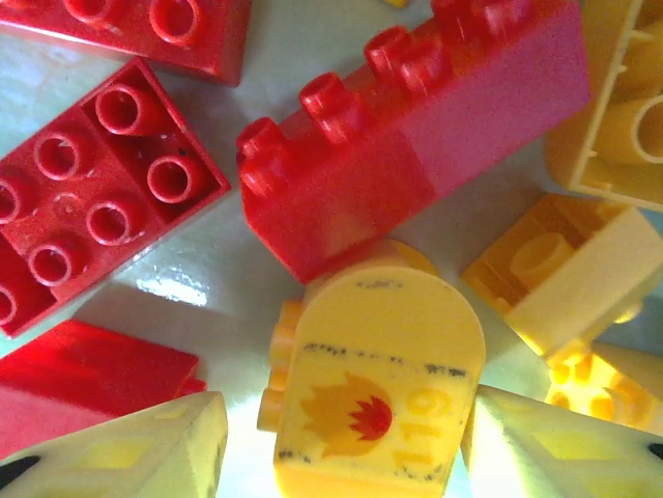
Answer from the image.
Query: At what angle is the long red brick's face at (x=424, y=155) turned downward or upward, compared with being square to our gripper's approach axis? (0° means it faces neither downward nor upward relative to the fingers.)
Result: 5 degrees down
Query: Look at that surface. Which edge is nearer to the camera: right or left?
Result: left
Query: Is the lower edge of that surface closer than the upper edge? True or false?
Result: false
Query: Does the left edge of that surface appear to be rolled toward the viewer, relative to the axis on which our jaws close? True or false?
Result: true
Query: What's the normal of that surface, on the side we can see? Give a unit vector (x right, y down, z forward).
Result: (0.20, 0.48, -0.85)
